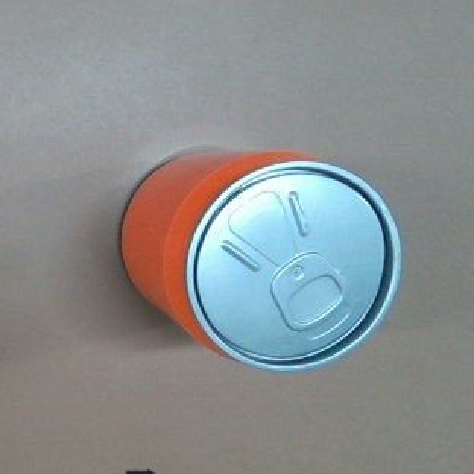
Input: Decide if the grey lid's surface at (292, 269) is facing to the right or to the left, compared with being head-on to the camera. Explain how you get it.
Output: Normal (right, down, forward): (0.38, 0.14, -0.92)
Result: right
